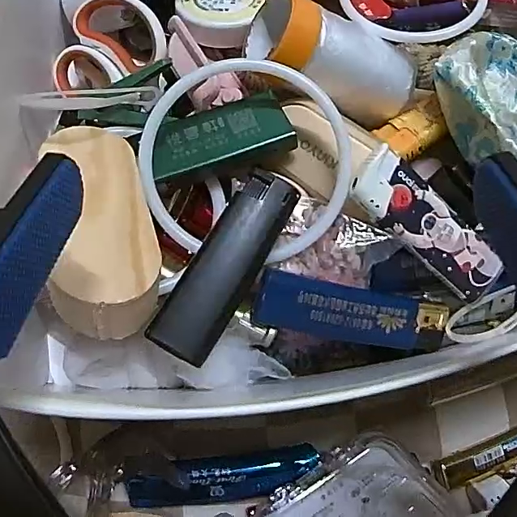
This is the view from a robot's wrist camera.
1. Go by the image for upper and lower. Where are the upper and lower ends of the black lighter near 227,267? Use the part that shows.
279,175 and 173,356
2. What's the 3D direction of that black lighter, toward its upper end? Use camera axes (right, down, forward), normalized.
x=0.46, y=-0.86, z=0.23
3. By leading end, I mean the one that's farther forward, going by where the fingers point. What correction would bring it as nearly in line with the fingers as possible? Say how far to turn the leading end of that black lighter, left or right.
Turn it left by 30°
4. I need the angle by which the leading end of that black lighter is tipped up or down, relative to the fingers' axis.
Up by 31°
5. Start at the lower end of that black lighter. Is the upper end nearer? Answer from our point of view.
Nope
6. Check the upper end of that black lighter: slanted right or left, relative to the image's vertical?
Right
